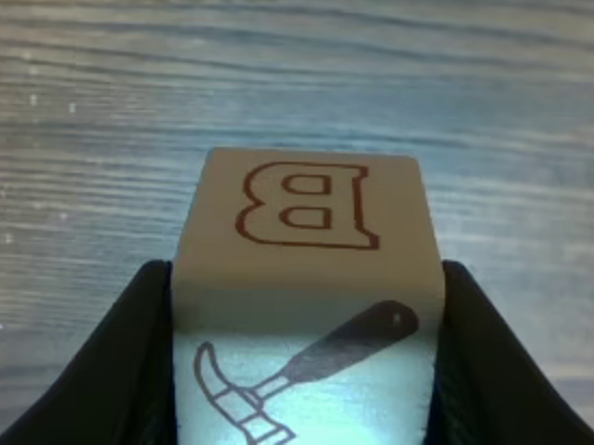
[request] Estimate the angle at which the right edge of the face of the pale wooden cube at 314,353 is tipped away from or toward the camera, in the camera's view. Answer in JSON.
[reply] {"direction": "toward", "degrees": 1}
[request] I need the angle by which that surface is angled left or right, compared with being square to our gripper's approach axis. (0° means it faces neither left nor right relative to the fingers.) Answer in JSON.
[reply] {"direction": "left", "degrees": 3}
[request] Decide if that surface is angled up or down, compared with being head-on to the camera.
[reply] Down.
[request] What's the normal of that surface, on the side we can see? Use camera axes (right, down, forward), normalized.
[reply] [-0.03, 0.45, -0.89]
